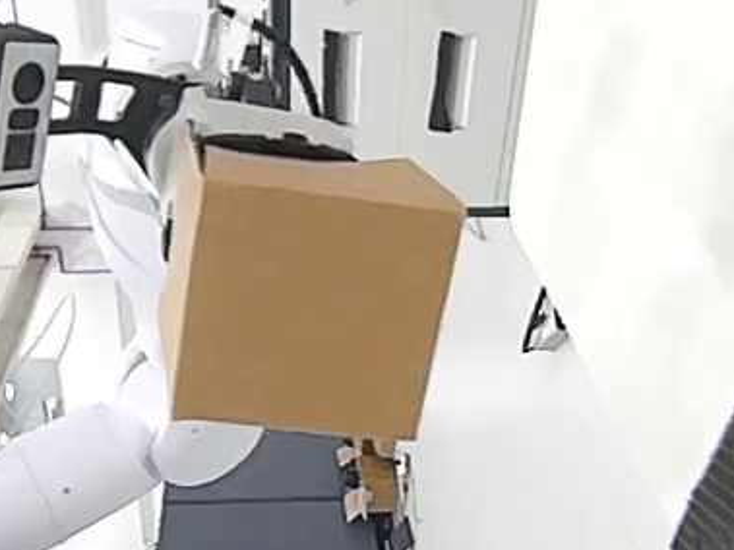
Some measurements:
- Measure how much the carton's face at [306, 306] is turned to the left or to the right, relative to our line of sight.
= 9° right
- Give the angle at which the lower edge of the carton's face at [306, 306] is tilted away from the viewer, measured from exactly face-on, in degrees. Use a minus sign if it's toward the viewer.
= 25
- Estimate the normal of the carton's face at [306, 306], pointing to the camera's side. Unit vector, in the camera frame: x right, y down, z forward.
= (0.21, 0.38, -0.90)
